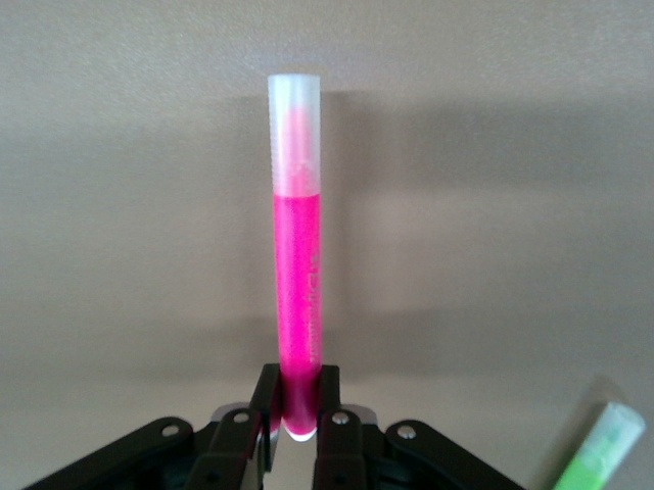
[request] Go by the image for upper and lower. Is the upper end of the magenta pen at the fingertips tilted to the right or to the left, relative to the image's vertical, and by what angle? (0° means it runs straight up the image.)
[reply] Left by 1°
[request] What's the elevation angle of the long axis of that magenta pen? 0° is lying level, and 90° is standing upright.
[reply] 2°
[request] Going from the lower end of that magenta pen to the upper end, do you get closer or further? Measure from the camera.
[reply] Closer
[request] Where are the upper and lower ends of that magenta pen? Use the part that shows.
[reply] column 295, row 74 and column 301, row 440
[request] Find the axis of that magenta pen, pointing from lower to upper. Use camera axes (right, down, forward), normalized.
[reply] (0.01, -0.95, -0.30)
